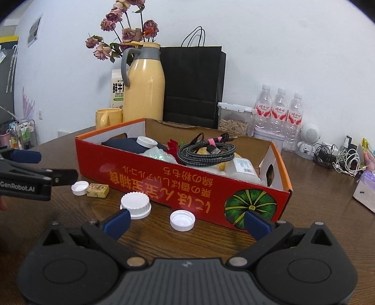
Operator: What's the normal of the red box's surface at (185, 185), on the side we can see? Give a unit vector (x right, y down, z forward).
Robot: x=-0.35, y=0.33, z=-0.87
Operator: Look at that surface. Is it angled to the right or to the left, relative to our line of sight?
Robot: to the left
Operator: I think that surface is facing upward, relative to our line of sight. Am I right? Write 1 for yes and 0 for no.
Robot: 0
